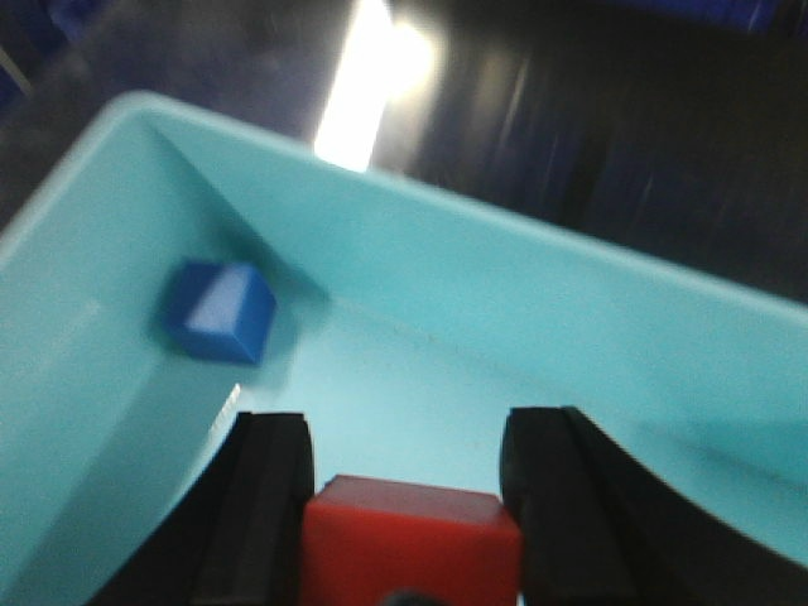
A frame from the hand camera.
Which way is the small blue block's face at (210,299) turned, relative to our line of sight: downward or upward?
Up.

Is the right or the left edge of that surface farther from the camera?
Left.

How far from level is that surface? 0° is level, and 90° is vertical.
2 degrees.

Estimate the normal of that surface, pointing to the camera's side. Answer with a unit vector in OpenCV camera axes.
[-0.12, -0.48, -0.87]

